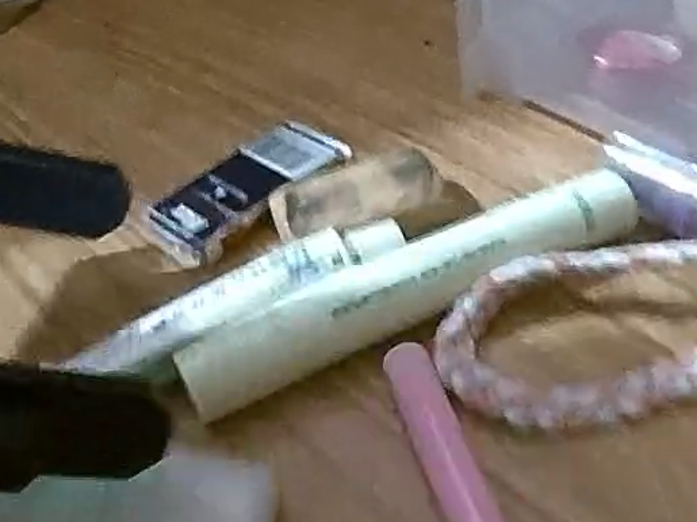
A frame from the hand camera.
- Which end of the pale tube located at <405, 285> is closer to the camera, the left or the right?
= the left end
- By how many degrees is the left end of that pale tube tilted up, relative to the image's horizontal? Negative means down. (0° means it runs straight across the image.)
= -25
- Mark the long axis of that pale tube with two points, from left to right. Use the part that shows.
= <187, 395> and <630, 188>
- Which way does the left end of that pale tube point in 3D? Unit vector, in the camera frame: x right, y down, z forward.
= (-0.88, 0.40, -0.25)
